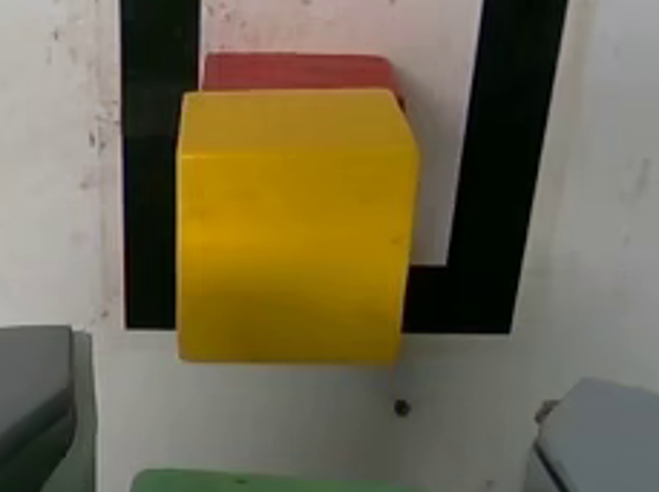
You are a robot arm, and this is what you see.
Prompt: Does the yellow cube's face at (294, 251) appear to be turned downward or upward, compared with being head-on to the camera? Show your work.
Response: Normal (right, down, forward): (0.10, 0.35, -0.93)
Result: downward

